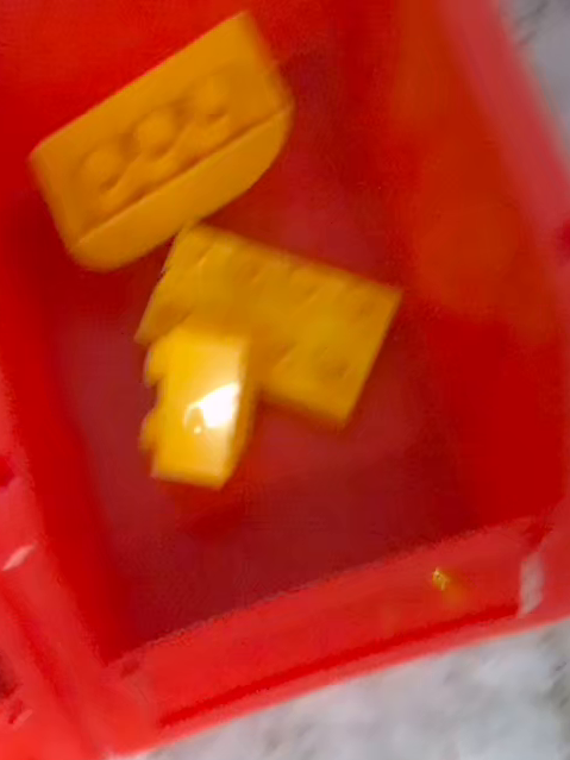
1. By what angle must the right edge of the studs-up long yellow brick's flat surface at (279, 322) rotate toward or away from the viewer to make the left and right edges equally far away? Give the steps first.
Normal (right, down, forward): x=0.02, y=-0.31, z=-0.95
Result: 0 degrees.
